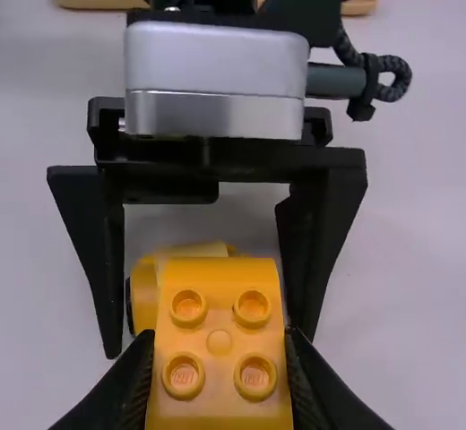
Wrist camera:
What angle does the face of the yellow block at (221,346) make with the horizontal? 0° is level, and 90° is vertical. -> 5°.
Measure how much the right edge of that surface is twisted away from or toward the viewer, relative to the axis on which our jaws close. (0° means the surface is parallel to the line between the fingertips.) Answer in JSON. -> {"direction": "away", "degrees": 3}
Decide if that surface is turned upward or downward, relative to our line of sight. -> Up.
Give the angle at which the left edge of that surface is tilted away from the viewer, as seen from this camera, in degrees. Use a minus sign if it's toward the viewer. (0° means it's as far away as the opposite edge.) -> -3
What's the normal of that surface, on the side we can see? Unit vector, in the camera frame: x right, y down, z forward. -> x=0.07, y=-0.55, z=-0.83
